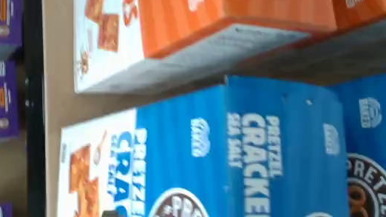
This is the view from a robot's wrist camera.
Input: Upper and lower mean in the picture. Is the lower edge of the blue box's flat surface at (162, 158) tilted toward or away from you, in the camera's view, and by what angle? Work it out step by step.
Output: Normal (right, down, forward): (-0.82, -0.09, -0.57)
Result: 4 degrees toward
